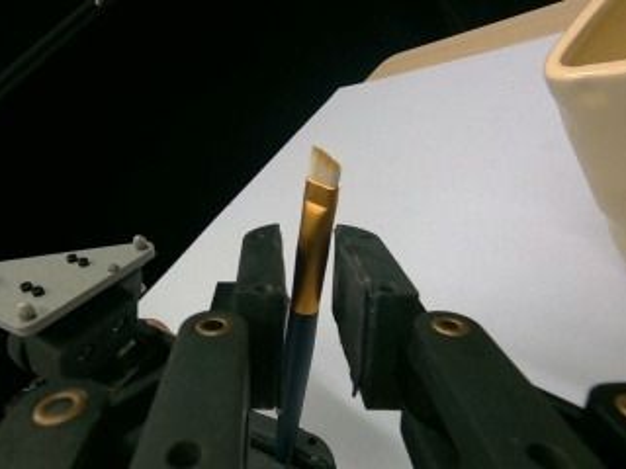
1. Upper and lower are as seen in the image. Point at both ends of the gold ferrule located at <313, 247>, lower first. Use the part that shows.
<303, 314> and <324, 180>
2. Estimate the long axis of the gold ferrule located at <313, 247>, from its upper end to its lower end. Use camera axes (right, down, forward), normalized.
x=-0.14, y=0.91, z=0.40
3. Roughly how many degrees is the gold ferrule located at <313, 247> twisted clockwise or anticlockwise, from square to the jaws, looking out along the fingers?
Clockwise by 5°.
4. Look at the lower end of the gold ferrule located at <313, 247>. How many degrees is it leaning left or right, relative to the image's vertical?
Left by 9°.
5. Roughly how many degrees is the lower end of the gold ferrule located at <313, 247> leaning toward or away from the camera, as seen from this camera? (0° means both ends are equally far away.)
Away by 26°.
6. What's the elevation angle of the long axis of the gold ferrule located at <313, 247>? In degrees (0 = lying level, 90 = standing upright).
46°.
